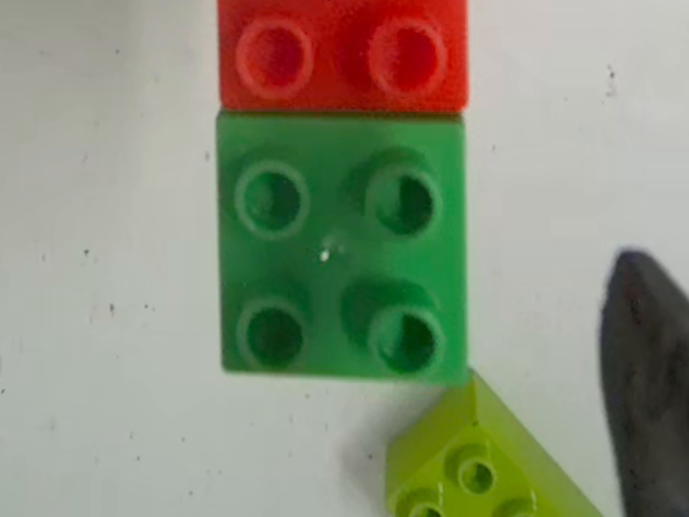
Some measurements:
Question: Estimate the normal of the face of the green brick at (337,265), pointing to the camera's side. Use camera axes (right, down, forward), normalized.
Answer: [-0.09, 0.43, -0.90]

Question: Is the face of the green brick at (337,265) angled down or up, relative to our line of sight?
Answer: Down.

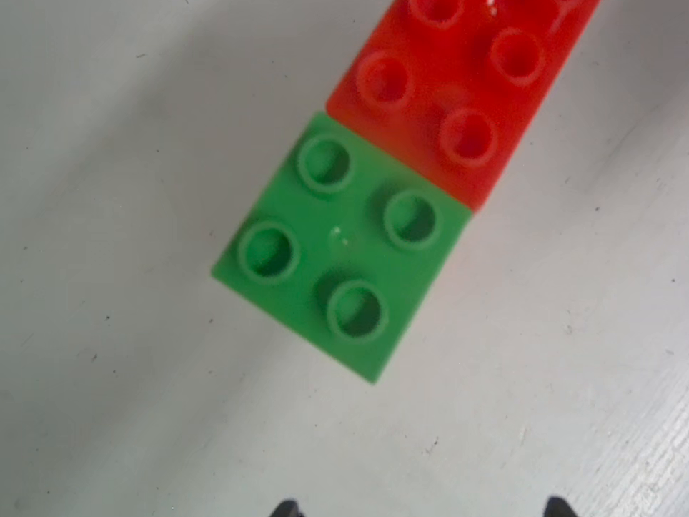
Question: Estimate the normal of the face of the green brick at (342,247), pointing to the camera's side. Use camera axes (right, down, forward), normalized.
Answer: [-0.11, -0.15, -0.98]

